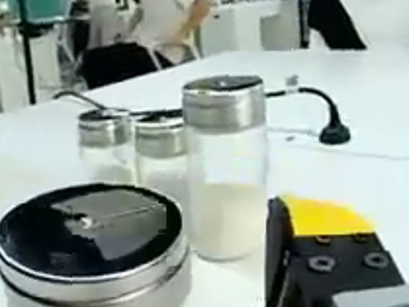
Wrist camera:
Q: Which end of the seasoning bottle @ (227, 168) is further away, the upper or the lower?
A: Lower
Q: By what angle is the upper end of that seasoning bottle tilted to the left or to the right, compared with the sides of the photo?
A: 1 deg left
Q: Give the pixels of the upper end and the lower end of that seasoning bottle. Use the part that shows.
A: (224, 77) and (226, 259)
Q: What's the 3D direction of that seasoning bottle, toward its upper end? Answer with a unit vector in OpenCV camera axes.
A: [-0.05, -0.93, -0.37]
